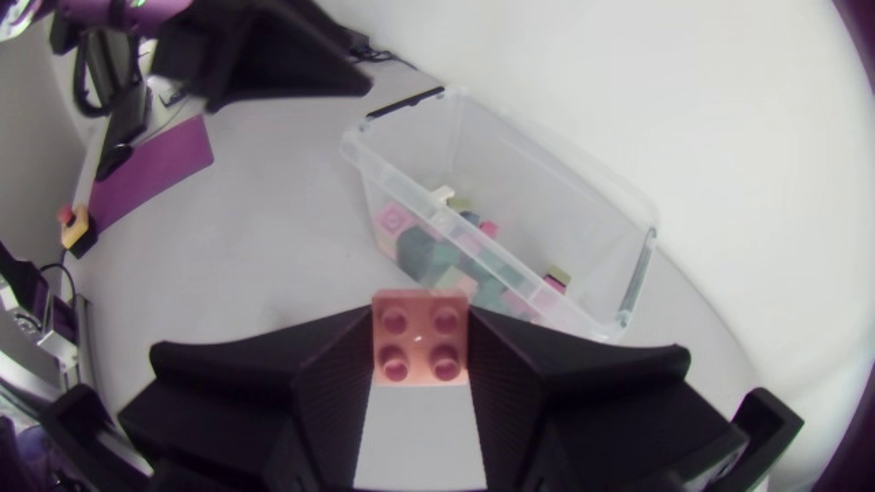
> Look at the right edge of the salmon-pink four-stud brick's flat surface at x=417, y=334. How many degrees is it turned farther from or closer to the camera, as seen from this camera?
0 degrees
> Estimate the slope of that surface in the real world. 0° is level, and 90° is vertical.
37 degrees
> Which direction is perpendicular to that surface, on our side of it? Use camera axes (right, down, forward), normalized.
x=0.06, y=0.02, z=-1.00
